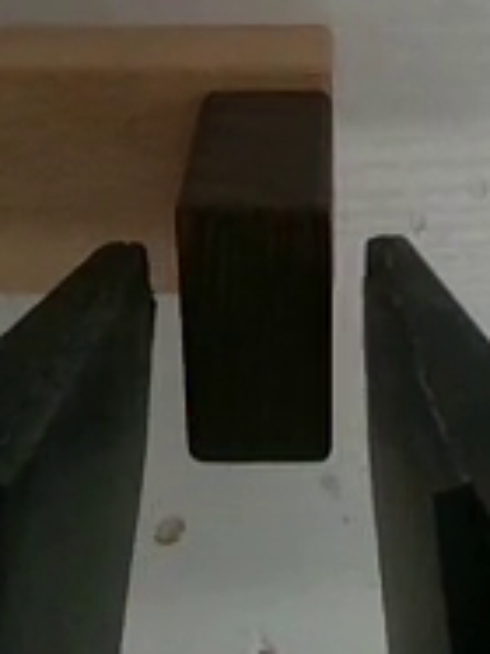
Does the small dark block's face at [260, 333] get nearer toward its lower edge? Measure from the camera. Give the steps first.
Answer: Normal (right, down, forward): (-0.08, 0.51, -0.86)
Result: No
